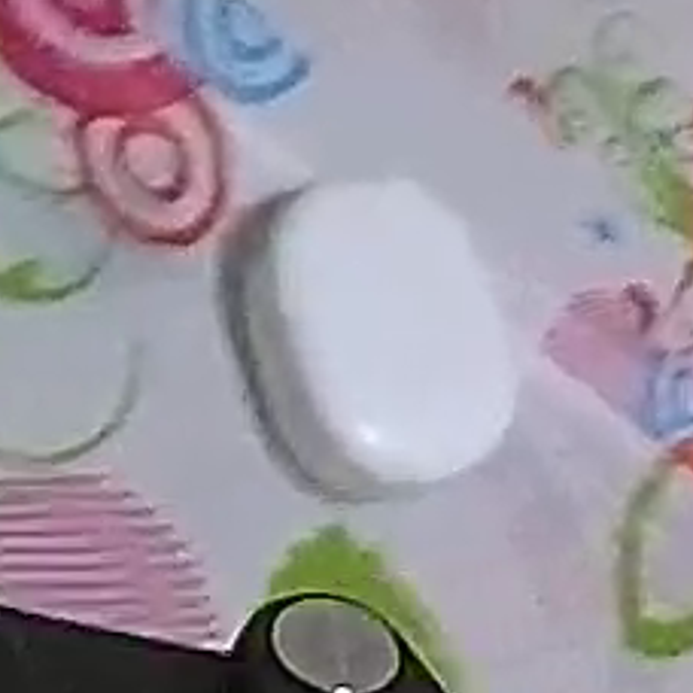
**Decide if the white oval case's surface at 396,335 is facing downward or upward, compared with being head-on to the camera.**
upward

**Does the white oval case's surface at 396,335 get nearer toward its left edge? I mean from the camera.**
yes

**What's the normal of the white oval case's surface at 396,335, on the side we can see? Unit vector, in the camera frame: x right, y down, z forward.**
x=0.51, y=-0.38, z=-0.77

